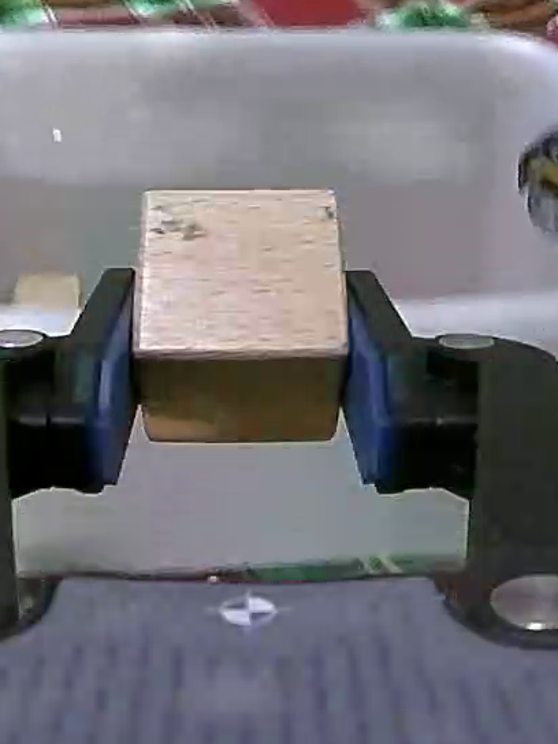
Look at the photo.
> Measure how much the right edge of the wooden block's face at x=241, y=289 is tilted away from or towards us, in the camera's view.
0 degrees
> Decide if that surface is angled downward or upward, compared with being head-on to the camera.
up
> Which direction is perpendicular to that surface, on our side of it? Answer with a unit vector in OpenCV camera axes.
x=0.02, y=-0.58, z=-0.82
